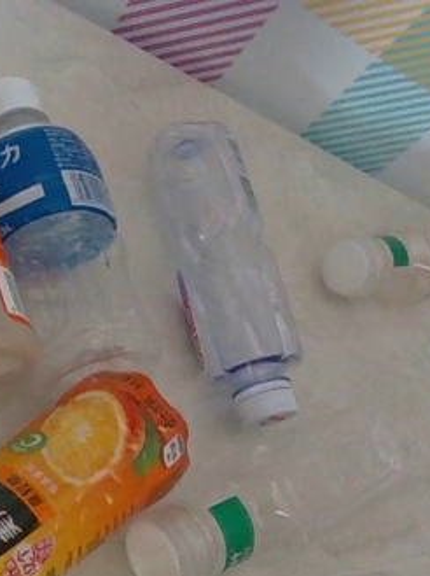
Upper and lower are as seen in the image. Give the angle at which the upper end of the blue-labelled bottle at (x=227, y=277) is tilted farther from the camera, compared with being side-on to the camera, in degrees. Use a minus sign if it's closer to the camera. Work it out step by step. Ends: upper (x=185, y=120); lower (x=266, y=424)
Axis, lower to upper (right, down, forward): x=-0.25, y=-0.91, z=0.34
Result: 22
